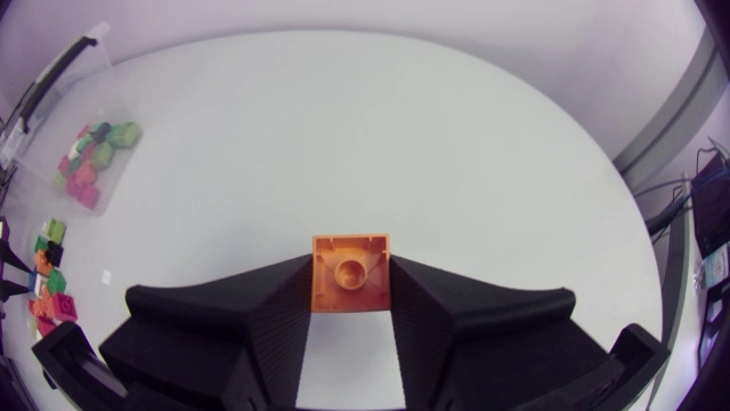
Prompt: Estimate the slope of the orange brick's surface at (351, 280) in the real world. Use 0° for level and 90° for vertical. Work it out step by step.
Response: Normal (right, down, forward): (0.04, -0.30, -0.95)
Up: (0.04, -0.45, -0.89)
Result: 9 degrees

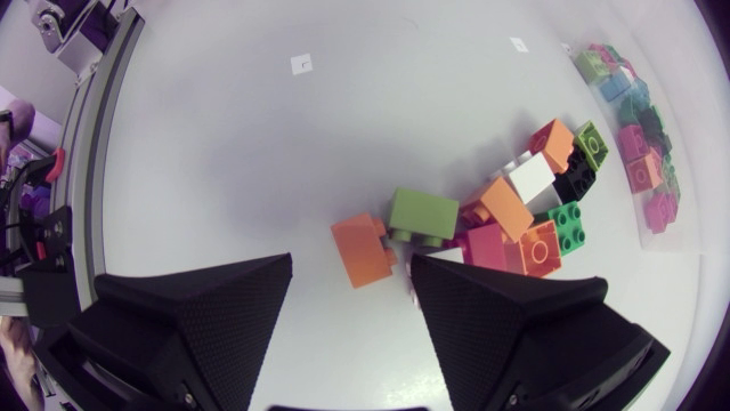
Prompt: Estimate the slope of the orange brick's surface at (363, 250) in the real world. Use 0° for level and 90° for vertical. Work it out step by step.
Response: Normal (right, down, forward): (-0.02, -0.18, -0.98)
Up: (0.01, -0.16, -0.99)
Result: 2 degrees

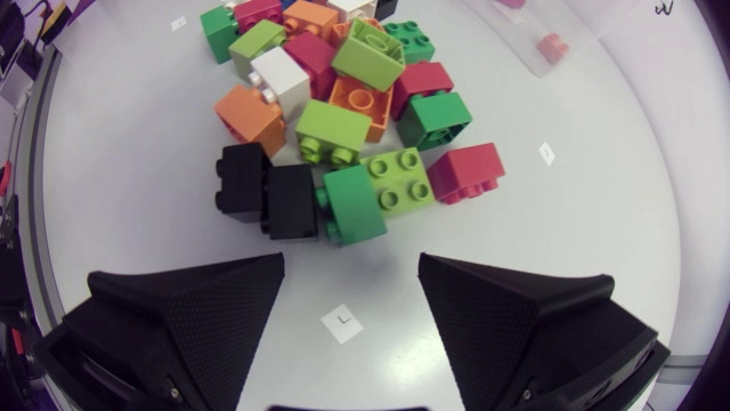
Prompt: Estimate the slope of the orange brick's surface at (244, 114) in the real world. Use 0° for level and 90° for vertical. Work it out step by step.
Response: Normal (right, down, forward): (0.13, -0.20, -0.97)
Up: (0.14, -0.19, -0.97)
Result: 1 degree

